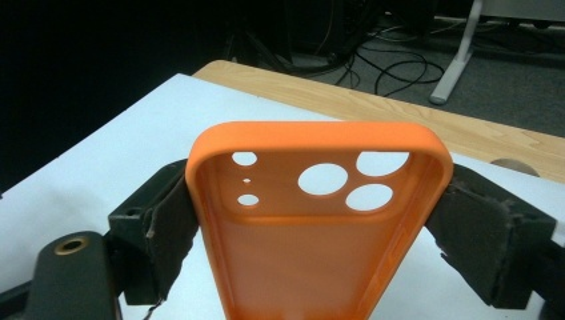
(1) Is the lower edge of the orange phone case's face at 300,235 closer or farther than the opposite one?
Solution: farther
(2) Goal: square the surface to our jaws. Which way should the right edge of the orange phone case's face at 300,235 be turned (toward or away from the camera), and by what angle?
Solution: 0°
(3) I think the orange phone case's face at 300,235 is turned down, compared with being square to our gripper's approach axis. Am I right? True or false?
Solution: true
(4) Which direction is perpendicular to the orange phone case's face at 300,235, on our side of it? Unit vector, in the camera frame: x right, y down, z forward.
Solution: [0.00, 0.59, -0.81]
